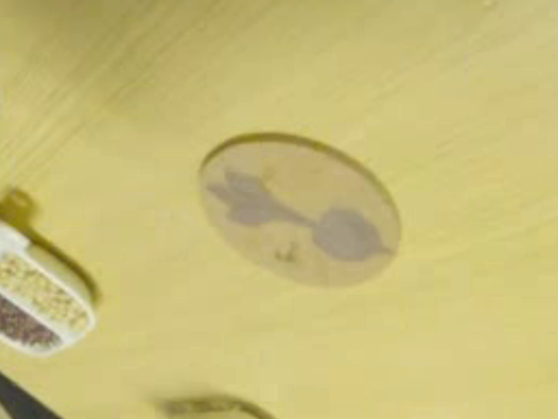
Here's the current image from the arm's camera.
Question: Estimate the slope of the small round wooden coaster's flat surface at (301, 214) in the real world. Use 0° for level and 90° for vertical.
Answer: 0°.

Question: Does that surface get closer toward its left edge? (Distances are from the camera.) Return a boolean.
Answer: False

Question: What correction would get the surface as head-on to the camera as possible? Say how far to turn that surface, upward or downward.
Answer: Turn it 42° up.

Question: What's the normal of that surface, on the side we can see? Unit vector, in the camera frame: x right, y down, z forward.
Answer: (-0.33, 0.63, -0.70)

